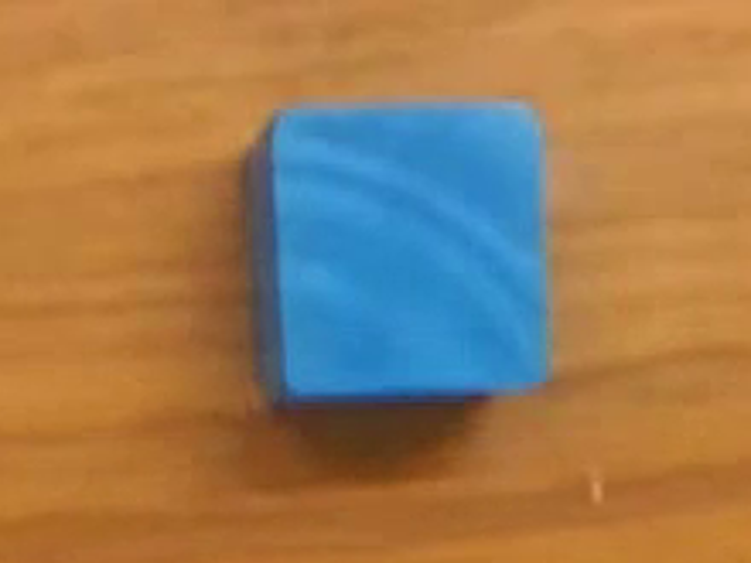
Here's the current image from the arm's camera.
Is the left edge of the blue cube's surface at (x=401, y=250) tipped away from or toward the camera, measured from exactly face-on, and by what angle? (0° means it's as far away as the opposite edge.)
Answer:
toward by 10 degrees
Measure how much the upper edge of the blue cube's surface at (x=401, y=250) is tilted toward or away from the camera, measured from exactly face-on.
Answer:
away by 1 degree
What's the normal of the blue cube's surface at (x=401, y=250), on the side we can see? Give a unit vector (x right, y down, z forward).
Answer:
(0.16, -0.01, -0.99)
